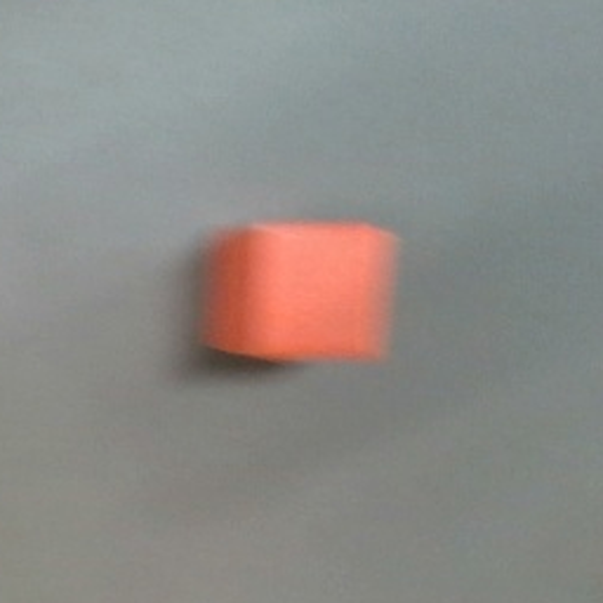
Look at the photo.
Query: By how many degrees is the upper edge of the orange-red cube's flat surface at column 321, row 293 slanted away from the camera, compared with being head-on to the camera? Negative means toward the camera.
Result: -3
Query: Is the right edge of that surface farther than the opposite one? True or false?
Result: True.
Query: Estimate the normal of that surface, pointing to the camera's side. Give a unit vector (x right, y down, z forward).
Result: (0.48, 0.06, -0.87)
